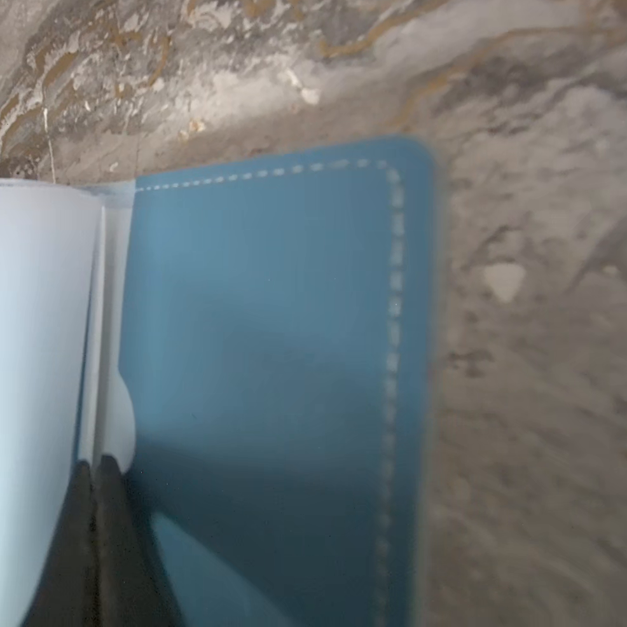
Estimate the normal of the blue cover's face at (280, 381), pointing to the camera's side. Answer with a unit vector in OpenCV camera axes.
x=-0.09, y=0.03, z=-1.00
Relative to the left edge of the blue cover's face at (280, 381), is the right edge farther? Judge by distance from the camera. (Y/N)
N
